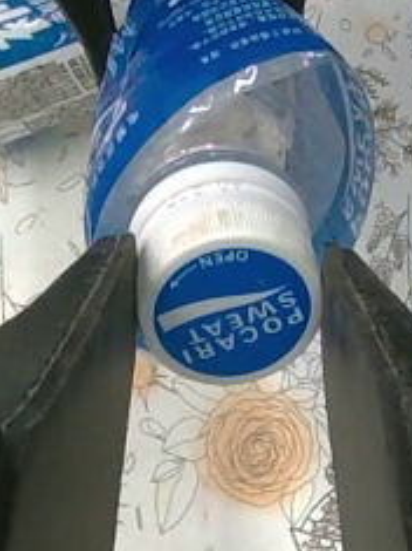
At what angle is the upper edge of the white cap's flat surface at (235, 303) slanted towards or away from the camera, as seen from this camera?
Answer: 35 degrees towards
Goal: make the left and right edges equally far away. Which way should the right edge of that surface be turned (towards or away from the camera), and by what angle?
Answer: turn it 6 degrees towards the camera
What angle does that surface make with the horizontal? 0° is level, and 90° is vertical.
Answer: 52 degrees
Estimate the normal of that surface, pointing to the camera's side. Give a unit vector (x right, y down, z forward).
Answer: (0.06, 0.55, -0.83)
